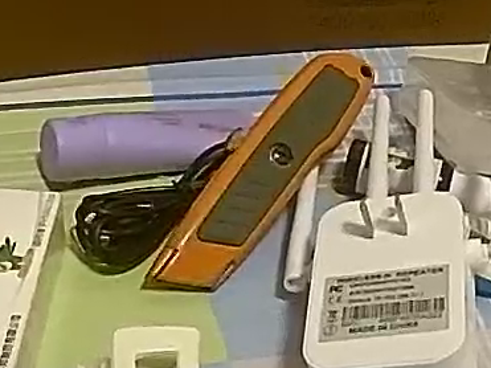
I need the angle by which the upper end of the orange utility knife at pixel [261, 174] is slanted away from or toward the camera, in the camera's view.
30 degrees away from the camera

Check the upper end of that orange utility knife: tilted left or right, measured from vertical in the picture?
Right

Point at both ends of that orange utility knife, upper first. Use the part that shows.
[357, 54] and [165, 296]

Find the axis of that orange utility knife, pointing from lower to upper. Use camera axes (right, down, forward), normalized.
[0.55, -0.69, 0.48]

